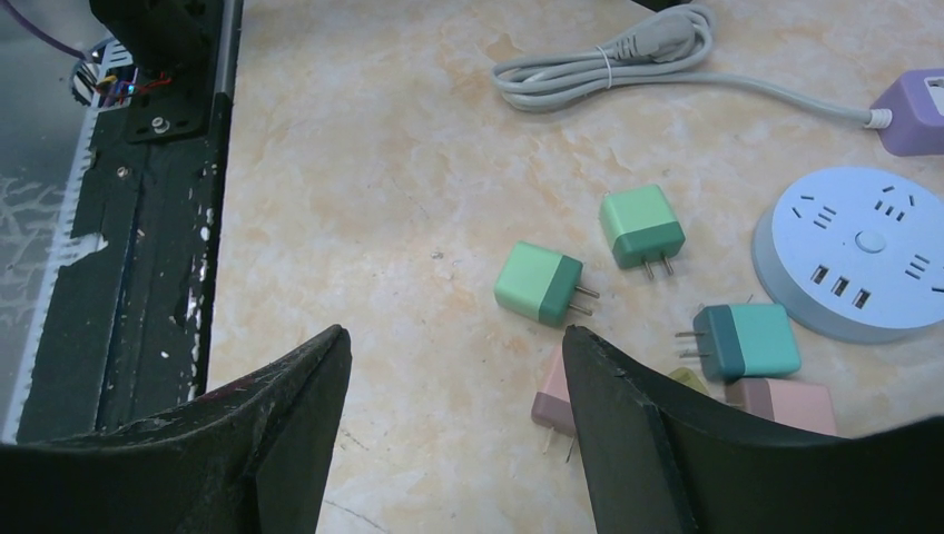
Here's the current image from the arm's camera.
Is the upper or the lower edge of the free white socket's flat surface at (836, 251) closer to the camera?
lower
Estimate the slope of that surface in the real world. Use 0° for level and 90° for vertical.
1°
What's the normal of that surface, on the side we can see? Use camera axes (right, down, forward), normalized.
(-0.12, -0.41, -0.91)
